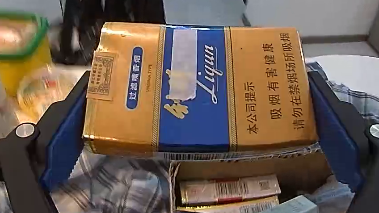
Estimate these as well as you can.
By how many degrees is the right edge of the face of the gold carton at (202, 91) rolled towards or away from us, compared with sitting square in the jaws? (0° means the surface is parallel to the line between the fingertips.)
away by 4 deg
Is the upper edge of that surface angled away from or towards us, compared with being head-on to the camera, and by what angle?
away by 20 deg
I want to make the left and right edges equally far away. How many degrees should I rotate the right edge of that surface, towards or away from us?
turn it towards us by 5 deg
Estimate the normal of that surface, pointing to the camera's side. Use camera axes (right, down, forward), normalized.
[0.04, -0.28, -0.96]
